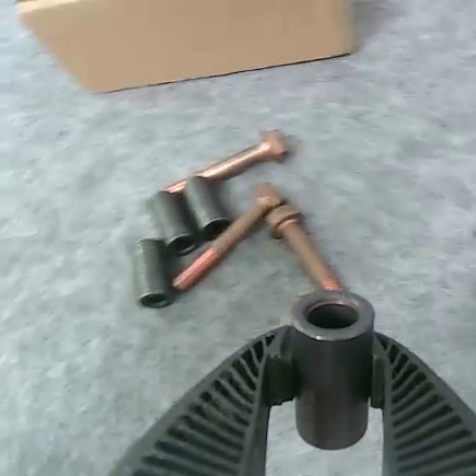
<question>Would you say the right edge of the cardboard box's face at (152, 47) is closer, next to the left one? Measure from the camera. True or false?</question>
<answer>true</answer>
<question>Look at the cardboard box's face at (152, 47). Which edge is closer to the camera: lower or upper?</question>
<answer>upper</answer>
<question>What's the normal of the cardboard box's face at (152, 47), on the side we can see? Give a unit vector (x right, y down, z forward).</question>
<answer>[-0.15, 0.89, -0.42]</answer>
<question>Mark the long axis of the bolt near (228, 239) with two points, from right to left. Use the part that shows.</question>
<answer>(278, 191) and (176, 289)</answer>
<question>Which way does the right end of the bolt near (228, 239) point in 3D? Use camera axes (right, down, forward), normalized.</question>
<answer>[0.71, -0.71, -0.03]</answer>
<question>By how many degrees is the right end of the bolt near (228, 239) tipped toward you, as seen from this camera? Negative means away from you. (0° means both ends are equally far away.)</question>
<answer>3</answer>
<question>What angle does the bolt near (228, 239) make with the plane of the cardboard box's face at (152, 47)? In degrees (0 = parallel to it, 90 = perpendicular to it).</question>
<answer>46 degrees</answer>
